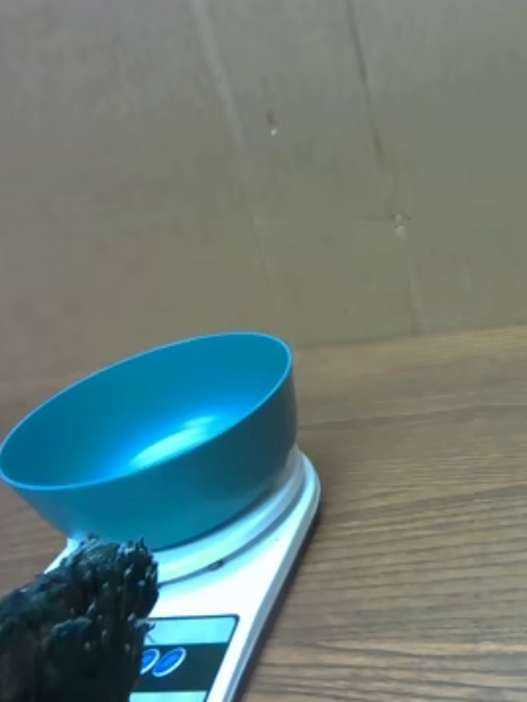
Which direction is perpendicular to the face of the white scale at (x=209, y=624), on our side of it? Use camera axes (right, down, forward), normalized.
(-0.32, -0.84, -0.44)

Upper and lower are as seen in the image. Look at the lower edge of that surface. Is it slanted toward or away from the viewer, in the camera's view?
toward

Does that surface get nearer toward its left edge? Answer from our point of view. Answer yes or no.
no

